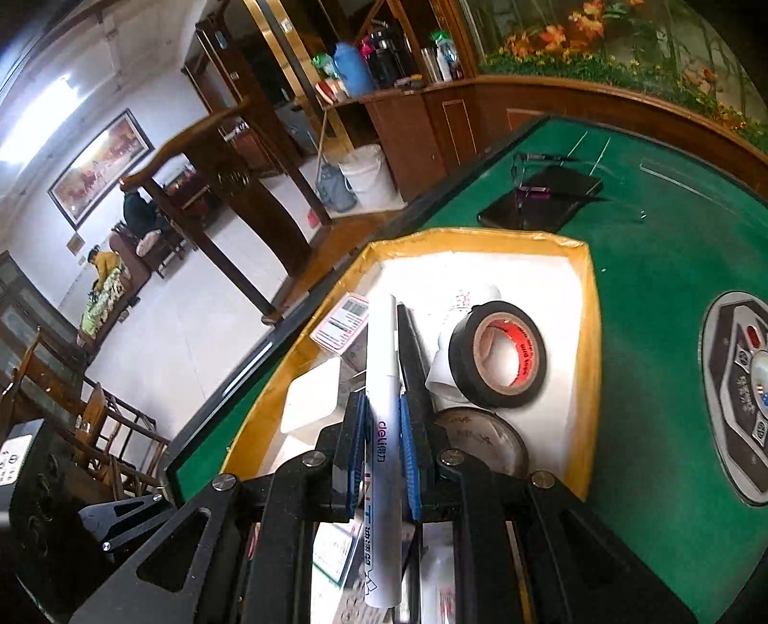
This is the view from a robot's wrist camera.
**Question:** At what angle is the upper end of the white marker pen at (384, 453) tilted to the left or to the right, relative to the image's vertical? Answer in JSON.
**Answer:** {"direction": "none", "degrees": 0}

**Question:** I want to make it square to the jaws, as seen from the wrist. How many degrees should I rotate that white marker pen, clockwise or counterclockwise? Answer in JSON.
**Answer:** {"turn": "none", "degrees": 0}

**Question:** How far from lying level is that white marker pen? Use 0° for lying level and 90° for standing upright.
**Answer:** 9°.

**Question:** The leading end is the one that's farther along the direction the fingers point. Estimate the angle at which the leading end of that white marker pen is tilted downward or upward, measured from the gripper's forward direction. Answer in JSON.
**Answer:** {"direction": "up", "degrees": 48}

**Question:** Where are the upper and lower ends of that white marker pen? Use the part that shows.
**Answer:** (383, 293) and (384, 608)

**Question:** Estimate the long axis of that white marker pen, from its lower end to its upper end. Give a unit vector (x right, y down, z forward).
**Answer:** [0.00, -0.87, 0.49]

